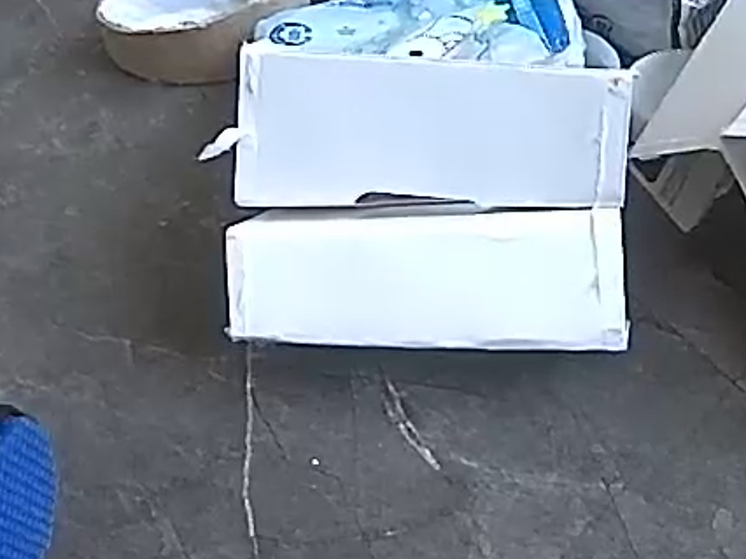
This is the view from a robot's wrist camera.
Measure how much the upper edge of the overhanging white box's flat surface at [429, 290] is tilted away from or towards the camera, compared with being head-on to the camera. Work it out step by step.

Normal (right, down, forward): x=-0.22, y=-0.01, z=-0.98
Result: 0 degrees.

